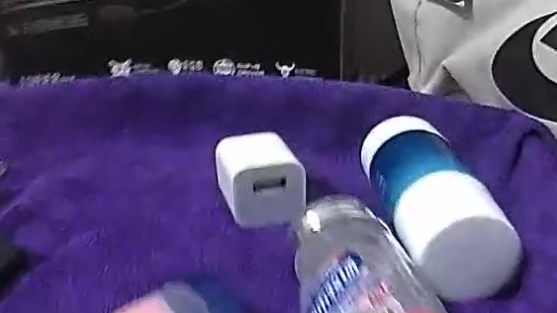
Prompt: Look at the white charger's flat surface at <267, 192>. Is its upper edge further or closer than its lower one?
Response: Closer

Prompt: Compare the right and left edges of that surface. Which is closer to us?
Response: Left

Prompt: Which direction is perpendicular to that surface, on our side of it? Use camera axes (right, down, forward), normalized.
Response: x=0.25, y=0.38, z=-0.89

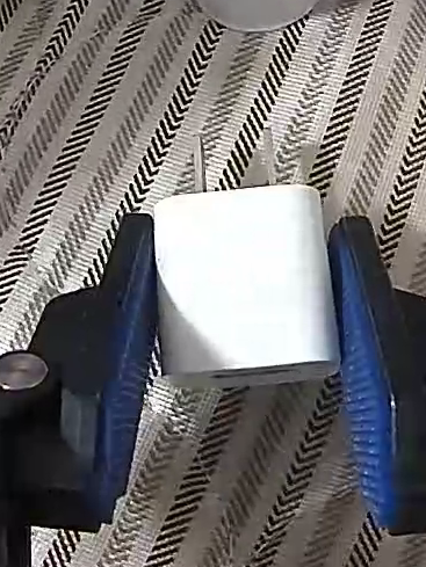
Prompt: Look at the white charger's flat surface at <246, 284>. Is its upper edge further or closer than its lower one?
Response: Further

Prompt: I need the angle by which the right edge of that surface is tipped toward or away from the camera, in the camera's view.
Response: Toward by 4°

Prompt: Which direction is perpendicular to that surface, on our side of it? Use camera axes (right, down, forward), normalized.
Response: x=-0.12, y=-0.19, z=-0.97

